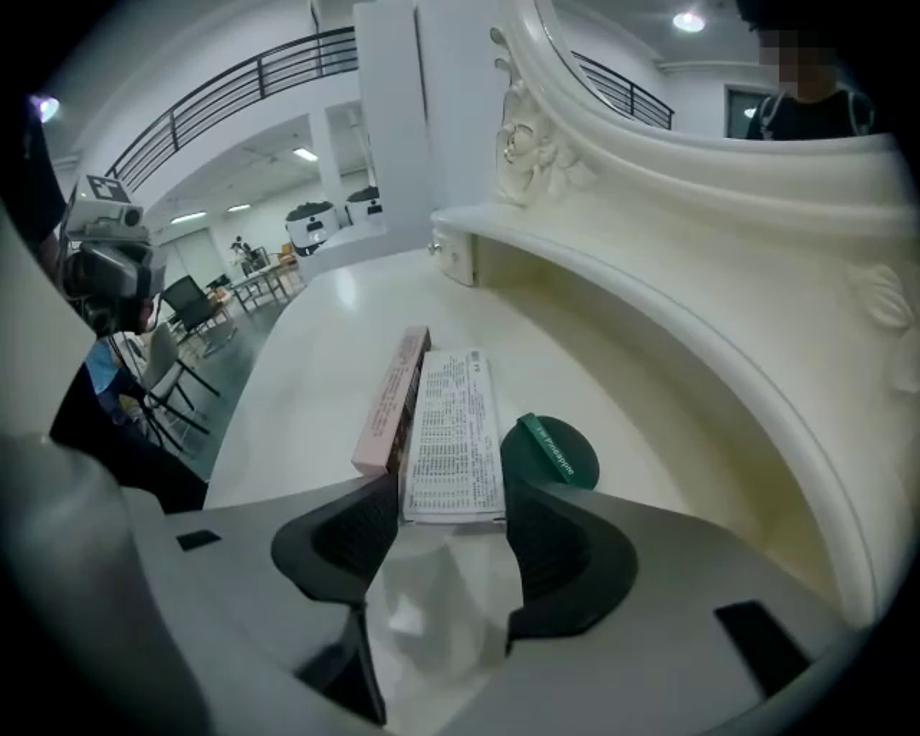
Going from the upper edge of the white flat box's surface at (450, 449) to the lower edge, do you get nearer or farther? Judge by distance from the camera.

nearer

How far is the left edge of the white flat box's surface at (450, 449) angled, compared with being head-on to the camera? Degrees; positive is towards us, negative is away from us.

-5

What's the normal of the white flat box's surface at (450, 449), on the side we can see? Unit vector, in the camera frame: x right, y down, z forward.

x=-0.04, y=-0.71, z=-0.70

